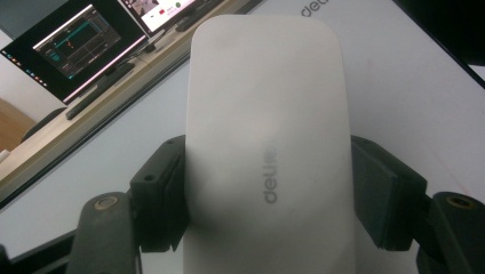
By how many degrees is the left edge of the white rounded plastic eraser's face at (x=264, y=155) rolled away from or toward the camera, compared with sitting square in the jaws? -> Toward by 1 degree.
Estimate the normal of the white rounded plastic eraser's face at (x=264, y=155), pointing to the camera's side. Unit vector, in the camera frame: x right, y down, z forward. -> (0.01, -0.20, -0.98)
